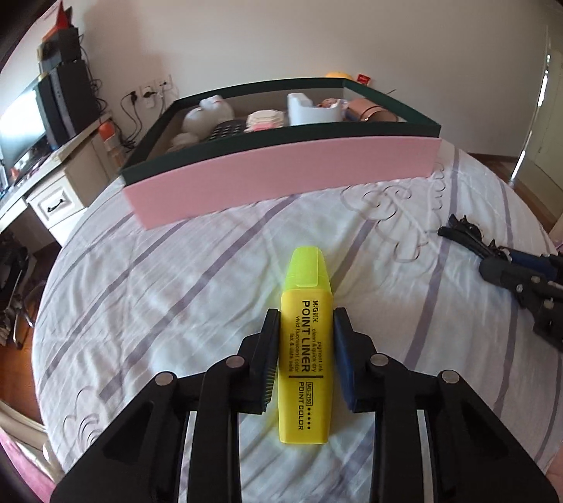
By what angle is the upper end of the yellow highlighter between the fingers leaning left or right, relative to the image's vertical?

0 deg

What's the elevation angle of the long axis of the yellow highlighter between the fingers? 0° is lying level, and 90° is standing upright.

9 deg

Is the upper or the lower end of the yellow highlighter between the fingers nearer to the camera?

lower

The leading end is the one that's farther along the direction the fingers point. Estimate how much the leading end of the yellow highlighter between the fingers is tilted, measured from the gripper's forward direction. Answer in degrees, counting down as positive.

-45

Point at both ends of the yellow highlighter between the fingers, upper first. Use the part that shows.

column 306, row 246 and column 305, row 445

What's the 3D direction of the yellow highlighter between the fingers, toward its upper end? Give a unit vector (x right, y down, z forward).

(0.05, -0.86, 0.50)

